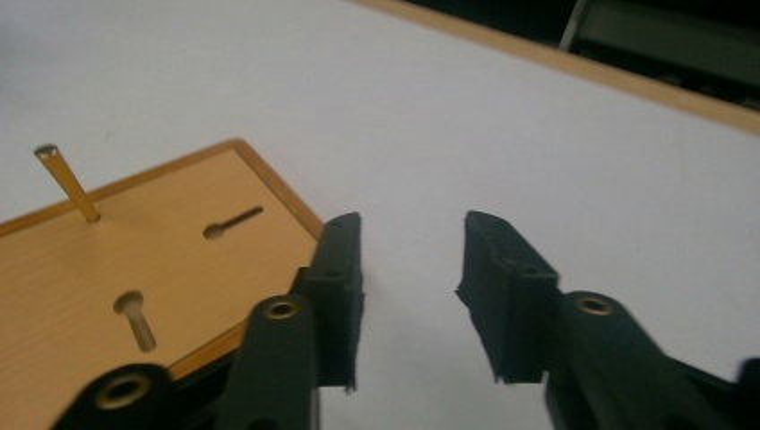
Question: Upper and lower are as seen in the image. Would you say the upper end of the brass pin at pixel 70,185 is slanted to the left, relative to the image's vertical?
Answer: Yes

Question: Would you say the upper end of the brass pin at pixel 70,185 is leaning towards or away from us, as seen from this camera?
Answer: Towards us

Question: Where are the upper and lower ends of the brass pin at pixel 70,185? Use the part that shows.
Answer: 43,146 and 95,221

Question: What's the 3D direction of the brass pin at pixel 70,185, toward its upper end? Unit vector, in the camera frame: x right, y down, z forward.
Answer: x=0.20, y=-0.57, z=-0.80

